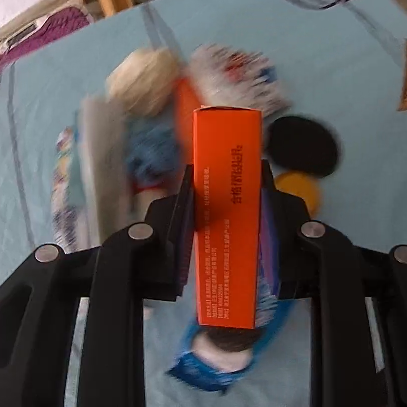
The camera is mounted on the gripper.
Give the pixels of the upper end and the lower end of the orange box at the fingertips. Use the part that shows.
(224, 107) and (229, 328)

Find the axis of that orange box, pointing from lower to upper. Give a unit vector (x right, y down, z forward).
(-0.03, -0.96, -0.27)

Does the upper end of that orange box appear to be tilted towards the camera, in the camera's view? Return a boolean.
True

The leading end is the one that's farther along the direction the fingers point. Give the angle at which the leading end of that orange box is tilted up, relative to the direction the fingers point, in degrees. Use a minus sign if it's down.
71

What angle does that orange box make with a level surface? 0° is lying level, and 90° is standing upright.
28 degrees.

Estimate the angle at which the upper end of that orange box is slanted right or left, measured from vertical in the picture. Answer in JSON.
{"direction": "left", "degrees": 1}

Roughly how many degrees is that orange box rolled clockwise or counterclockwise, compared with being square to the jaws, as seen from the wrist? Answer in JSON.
{"direction": "counterclockwise", "degrees": 2}

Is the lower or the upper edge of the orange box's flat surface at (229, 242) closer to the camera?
Upper.

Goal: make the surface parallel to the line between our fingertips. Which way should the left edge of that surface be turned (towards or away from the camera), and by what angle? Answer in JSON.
{"turn": "towards", "degrees": 6}

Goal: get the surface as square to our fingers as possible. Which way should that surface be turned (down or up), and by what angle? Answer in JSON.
{"turn": "down", "degrees": 19}

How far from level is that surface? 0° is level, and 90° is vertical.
30 degrees.

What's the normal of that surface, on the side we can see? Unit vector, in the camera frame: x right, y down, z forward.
(-0.17, 0.28, -0.94)

